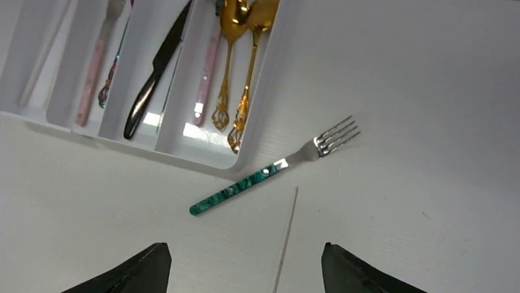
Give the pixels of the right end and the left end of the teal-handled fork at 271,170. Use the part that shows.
358,127 and 189,212
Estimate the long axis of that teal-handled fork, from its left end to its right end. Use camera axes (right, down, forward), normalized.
x=0.89, y=-0.45, z=-0.01
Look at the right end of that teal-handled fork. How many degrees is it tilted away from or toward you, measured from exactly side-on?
0°
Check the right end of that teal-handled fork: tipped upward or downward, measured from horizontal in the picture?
Up
